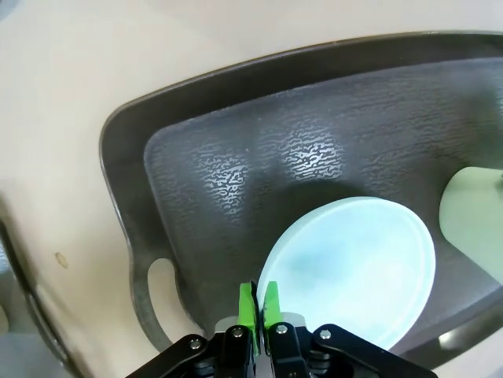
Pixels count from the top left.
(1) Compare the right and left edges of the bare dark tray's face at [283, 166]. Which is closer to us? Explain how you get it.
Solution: Normal (right, down, forward): (0.09, 0.21, -0.97)
Result: left
